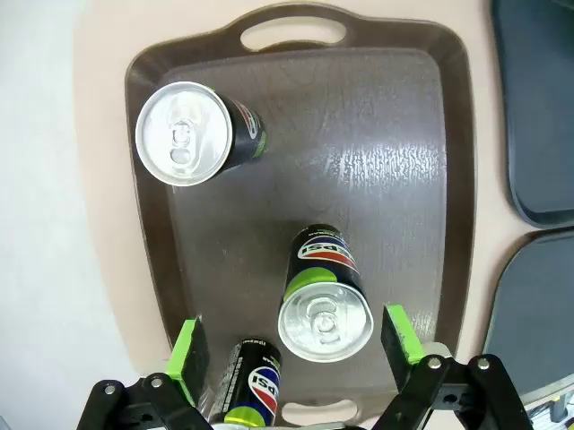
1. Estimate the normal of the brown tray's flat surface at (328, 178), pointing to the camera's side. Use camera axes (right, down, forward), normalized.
[-0.05, 0.23, -0.97]
